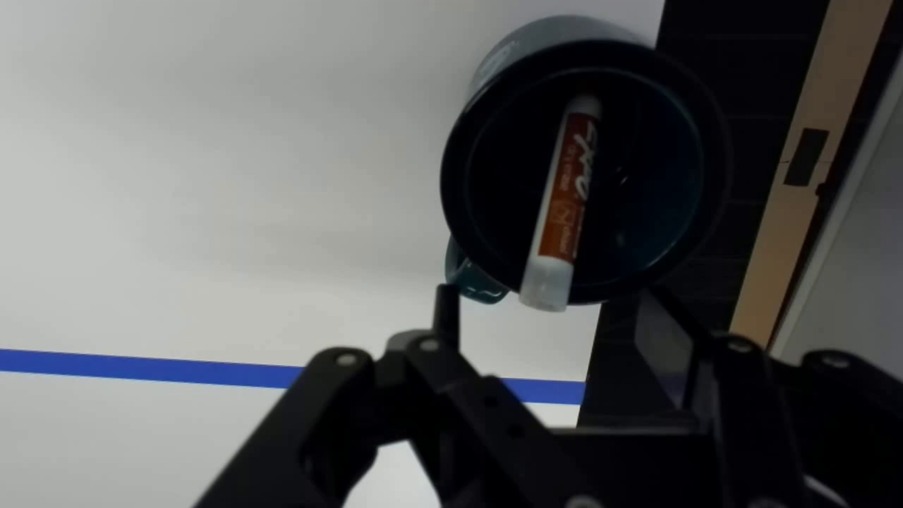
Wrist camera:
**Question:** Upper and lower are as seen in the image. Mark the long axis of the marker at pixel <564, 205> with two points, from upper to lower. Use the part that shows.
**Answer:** <587, 94> and <541, 309>

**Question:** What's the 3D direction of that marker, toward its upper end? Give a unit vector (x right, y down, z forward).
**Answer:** (0.25, -0.94, 0.25)

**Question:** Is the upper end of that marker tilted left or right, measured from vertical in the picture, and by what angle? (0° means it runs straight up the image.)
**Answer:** 12° right

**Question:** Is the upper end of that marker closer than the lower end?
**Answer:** no

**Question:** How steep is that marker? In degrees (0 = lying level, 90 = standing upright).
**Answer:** 46°

